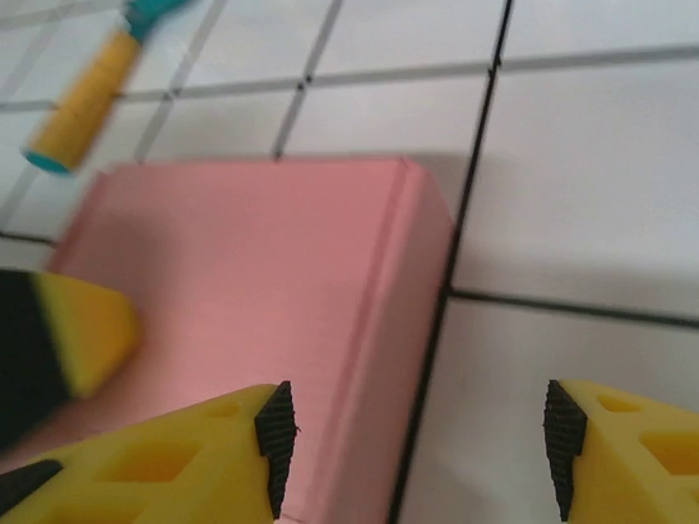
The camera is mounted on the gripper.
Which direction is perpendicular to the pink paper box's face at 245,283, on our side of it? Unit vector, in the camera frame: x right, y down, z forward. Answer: [-0.46, -0.36, -0.81]
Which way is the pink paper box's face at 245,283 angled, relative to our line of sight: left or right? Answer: Left
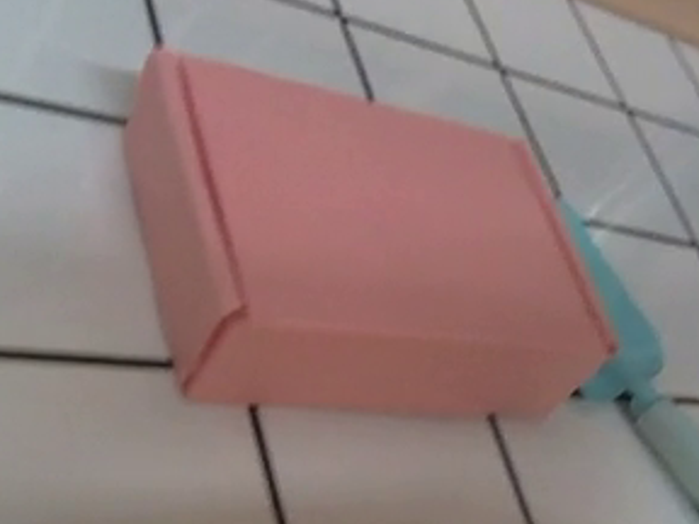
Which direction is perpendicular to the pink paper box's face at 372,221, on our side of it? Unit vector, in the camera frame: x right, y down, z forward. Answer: [0.50, -0.60, -0.63]
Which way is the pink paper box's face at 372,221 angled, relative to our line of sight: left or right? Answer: Right
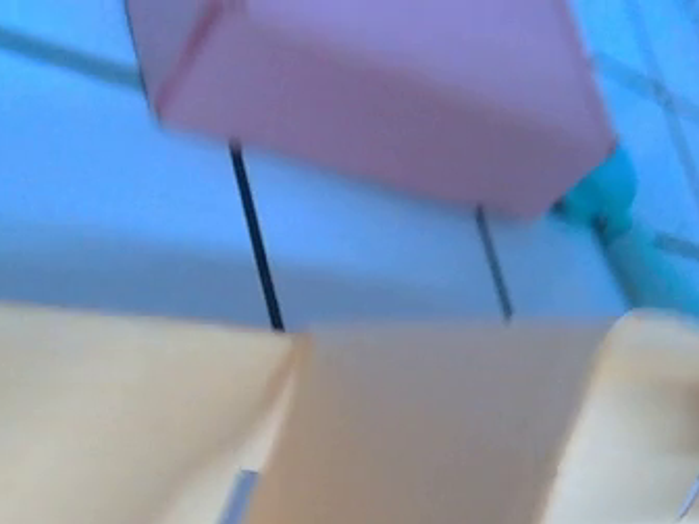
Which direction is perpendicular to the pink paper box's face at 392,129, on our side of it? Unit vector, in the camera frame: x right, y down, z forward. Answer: [0.25, 0.84, -0.48]
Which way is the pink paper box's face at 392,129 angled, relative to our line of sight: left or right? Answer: Right
